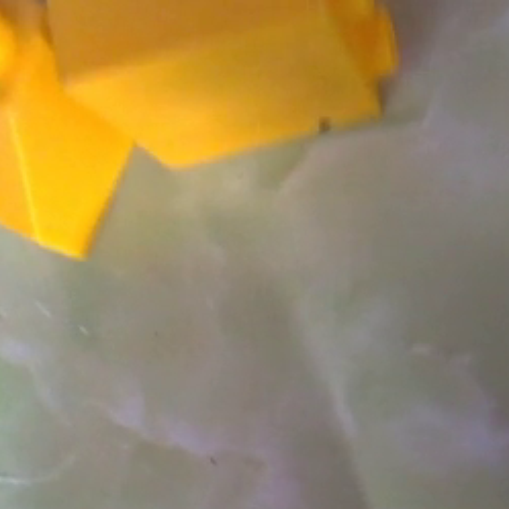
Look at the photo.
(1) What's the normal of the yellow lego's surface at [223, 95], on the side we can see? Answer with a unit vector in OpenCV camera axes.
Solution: (0.13, 0.94, -0.32)
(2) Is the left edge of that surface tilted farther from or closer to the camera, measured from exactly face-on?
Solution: Closer to the camera
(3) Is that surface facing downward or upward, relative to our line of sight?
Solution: Downward
